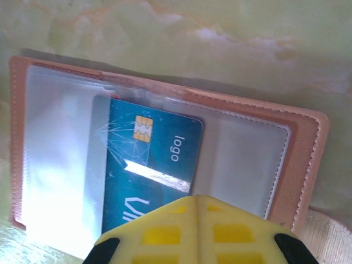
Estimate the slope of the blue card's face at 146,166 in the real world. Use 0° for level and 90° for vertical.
1°
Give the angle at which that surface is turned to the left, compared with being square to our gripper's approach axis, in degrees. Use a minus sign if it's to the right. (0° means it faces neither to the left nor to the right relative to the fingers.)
18
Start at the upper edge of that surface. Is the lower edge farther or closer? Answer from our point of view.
farther
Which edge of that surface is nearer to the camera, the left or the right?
right
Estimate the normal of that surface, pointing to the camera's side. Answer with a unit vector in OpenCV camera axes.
(-0.36, 0.23, -0.90)
